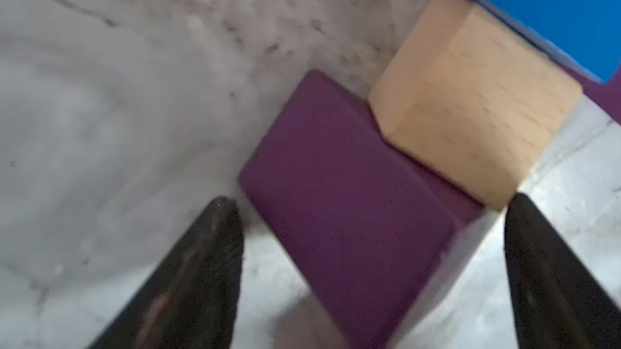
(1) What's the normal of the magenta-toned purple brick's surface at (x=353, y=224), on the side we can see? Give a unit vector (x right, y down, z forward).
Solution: (-0.52, 0.09, -0.85)
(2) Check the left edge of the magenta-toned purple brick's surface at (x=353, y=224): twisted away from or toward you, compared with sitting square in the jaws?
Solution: away
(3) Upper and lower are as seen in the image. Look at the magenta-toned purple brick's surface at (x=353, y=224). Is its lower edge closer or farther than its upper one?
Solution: farther
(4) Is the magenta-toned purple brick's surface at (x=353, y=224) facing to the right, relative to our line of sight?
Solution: nope
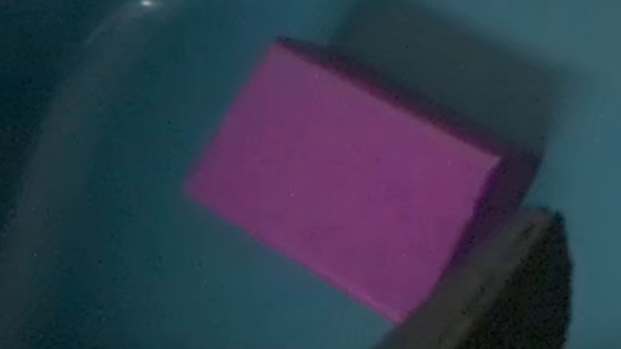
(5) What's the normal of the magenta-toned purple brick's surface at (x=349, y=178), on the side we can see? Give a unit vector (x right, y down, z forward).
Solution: (-0.64, -0.08, -0.76)
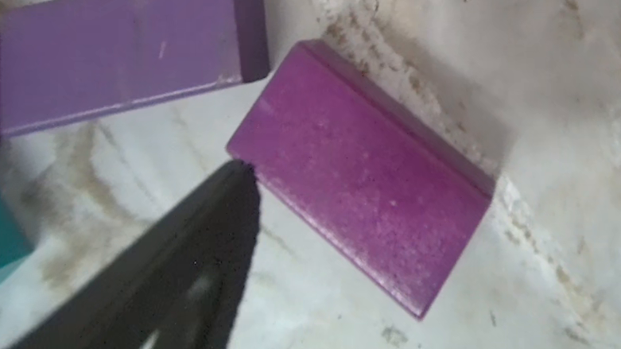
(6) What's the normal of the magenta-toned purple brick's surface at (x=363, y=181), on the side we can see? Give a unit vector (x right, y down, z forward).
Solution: (-0.40, 0.25, -0.88)
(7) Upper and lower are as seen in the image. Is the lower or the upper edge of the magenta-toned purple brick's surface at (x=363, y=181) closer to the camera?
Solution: upper
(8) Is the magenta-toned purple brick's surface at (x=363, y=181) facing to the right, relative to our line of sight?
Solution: nope
